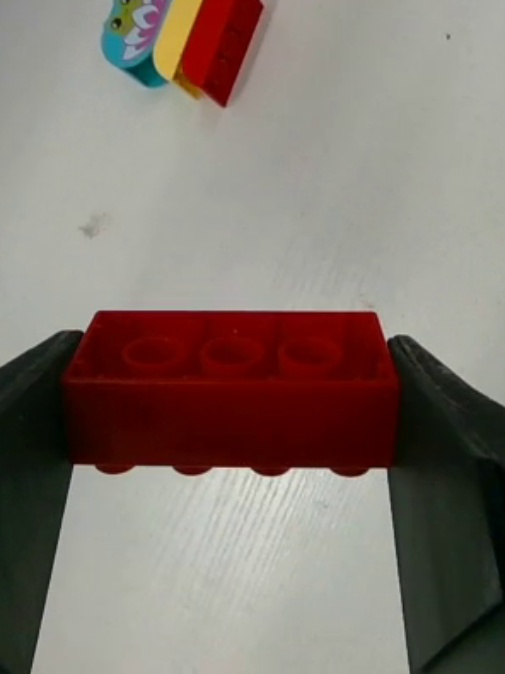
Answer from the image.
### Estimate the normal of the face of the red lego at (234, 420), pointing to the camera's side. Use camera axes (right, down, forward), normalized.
(-0.03, 0.44, -0.90)

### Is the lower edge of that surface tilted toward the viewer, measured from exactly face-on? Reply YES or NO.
NO

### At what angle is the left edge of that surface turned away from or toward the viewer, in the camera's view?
Away by 4 deg.

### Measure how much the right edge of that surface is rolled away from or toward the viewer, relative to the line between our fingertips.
Toward by 2 deg.

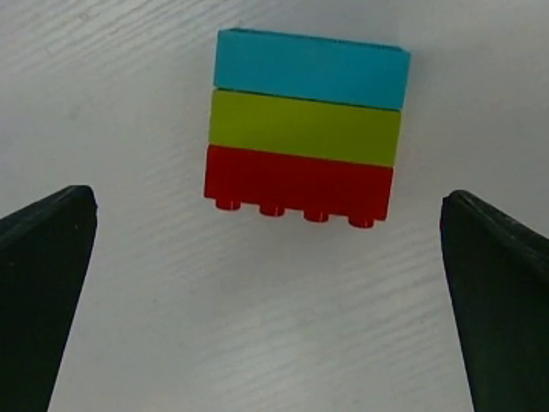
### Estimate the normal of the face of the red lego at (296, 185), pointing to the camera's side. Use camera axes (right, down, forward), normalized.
(-0.10, 0.34, -0.94)

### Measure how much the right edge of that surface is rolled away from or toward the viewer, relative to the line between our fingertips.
Toward by 4 deg.

